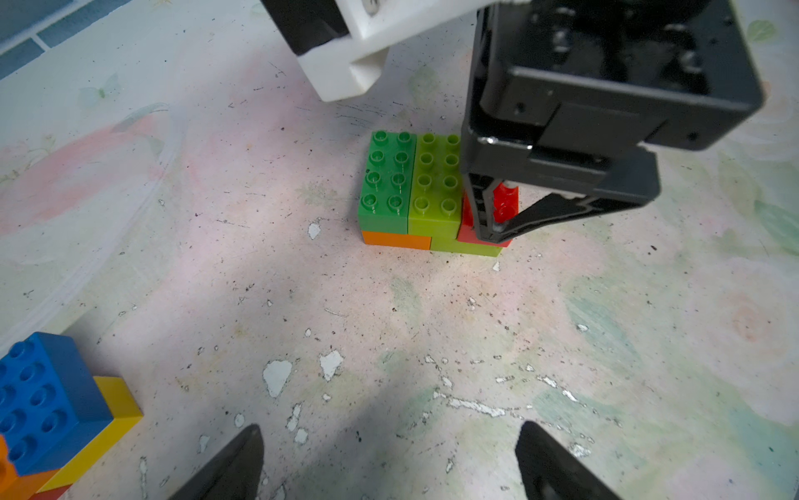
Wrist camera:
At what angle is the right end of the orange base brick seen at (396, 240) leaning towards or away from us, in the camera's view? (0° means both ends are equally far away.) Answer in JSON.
{"direction": "towards", "degrees": 5}

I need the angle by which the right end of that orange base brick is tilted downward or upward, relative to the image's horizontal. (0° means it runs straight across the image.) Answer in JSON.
{"direction": "down", "degrees": 6}

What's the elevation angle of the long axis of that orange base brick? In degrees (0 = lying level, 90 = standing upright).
1 degree

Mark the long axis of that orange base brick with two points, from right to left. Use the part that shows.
(430, 244) and (361, 237)

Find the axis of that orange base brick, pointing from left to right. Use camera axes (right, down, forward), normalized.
[0.99, 0.10, -0.07]

